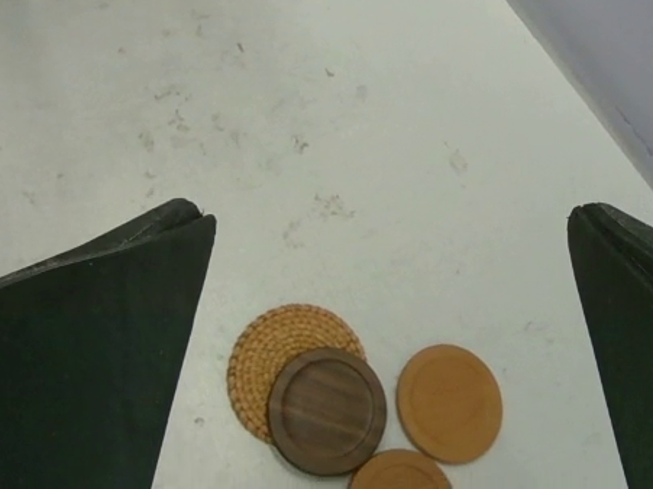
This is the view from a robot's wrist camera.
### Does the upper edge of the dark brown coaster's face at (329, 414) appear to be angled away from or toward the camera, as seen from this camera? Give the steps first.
Normal (right, down, forward): x=0.21, y=-0.41, z=-0.89
Result: Away

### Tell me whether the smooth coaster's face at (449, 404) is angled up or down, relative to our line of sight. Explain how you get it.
Normal (right, down, forward): x=0.23, y=-0.40, z=-0.89
Result: Up

